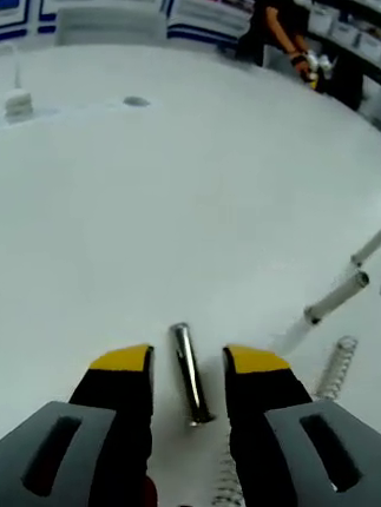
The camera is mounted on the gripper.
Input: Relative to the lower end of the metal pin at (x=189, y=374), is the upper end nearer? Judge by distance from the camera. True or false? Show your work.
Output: Ends: upper (x=177, y=323); lower (x=202, y=424)
Axis, lower to upper (right, down, forward): x=-0.23, y=-0.76, z=0.61
Result: false
